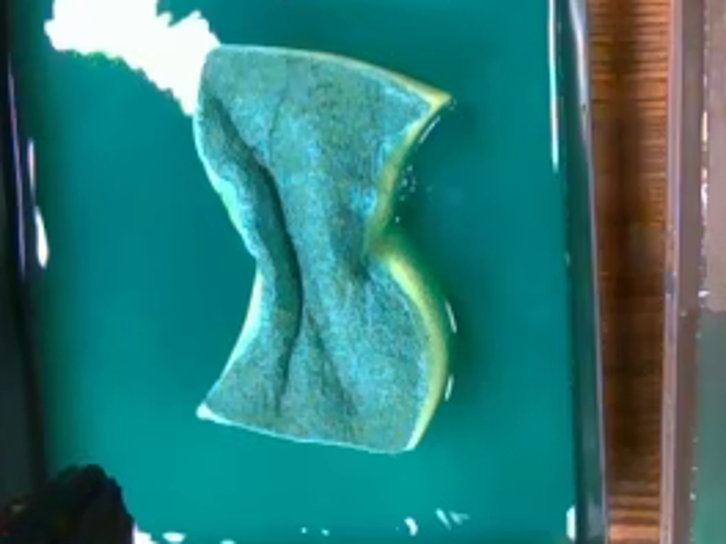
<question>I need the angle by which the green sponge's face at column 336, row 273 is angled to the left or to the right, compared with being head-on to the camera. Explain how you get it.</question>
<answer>Normal (right, down, forward): [-0.28, 0.17, -0.95]
Result: 18 deg left</answer>
